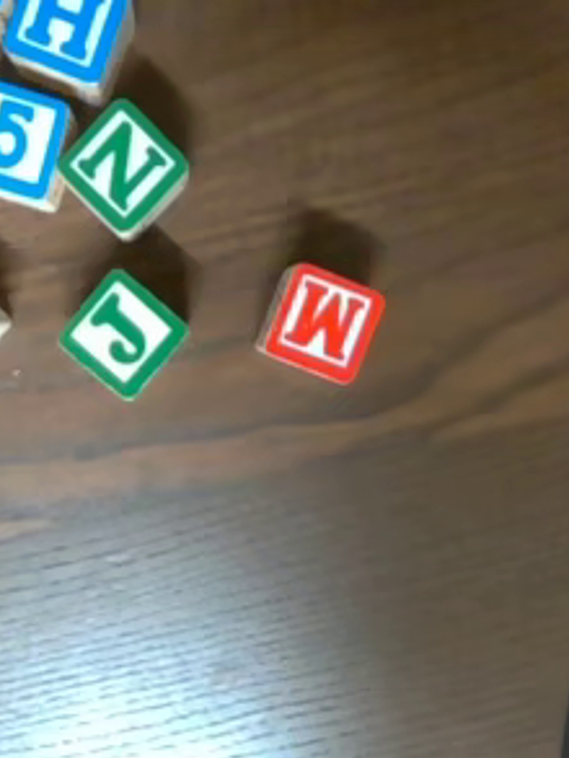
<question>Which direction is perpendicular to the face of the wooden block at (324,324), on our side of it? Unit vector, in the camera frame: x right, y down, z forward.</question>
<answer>(0.12, 0.07, -0.99)</answer>
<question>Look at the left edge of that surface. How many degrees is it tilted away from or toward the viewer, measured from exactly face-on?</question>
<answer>10 deg toward.</answer>
